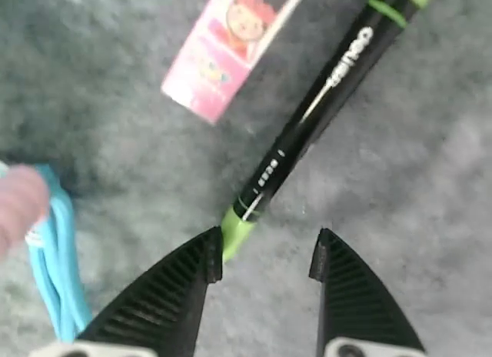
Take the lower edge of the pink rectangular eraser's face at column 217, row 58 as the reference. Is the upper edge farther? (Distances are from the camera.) no
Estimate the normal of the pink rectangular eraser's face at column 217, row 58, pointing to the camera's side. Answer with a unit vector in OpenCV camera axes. (-0.06, 0.48, -0.88)
